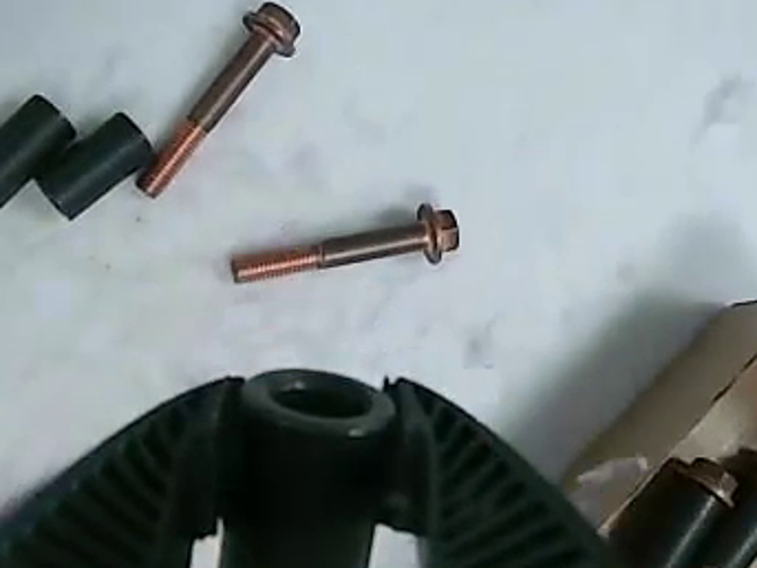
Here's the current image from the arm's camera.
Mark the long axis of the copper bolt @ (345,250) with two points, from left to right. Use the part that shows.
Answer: (232,271) and (458,229)
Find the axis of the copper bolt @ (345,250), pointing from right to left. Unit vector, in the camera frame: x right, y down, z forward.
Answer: x=-0.96, y=0.19, z=-0.19
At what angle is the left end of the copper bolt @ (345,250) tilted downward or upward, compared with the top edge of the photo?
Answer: down by 11°
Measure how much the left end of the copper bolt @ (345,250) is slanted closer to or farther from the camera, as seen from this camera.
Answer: closer by 10°
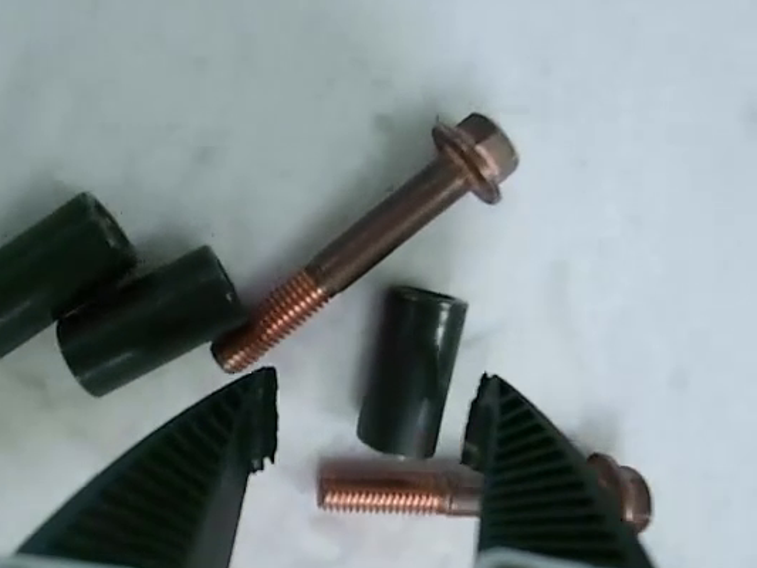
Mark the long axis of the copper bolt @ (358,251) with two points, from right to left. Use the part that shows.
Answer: (504,133) and (218,363)
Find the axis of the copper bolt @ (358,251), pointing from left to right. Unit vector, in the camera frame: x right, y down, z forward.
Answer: x=0.78, y=-0.63, z=0.01
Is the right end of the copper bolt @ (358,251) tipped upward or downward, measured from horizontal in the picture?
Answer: up
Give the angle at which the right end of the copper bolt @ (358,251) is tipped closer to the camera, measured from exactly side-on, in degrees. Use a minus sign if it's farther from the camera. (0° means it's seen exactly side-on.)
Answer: -1
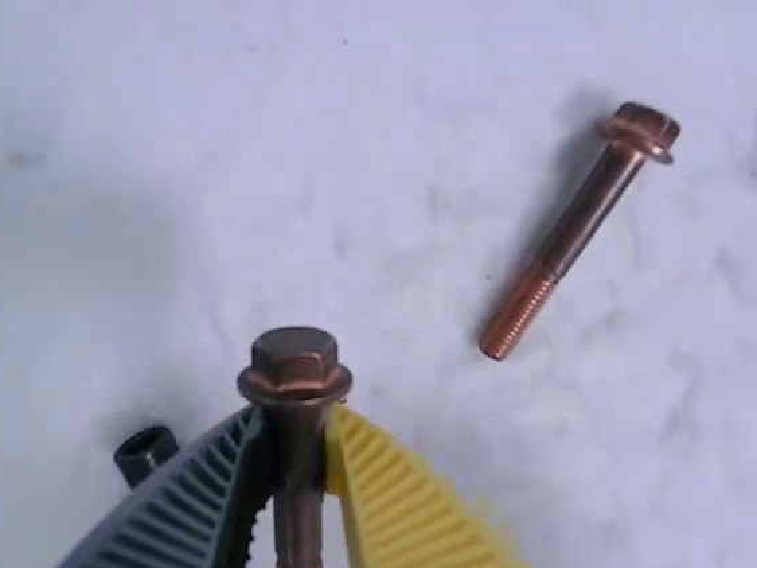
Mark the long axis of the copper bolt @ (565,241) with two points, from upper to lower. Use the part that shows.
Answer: (654,110) and (486,355)
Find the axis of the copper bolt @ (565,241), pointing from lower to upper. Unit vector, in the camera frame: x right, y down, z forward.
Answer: x=0.47, y=-0.83, z=-0.29
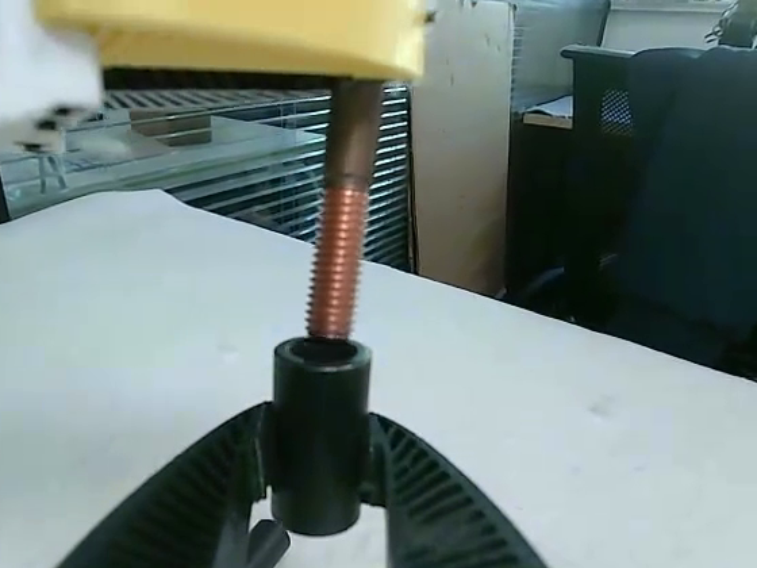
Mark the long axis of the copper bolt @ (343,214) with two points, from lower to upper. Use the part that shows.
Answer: (330,338) and (358,79)
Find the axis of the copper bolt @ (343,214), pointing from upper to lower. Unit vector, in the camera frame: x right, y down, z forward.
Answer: x=-0.13, y=0.93, z=0.34
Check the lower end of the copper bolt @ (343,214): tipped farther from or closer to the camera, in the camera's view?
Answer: farther
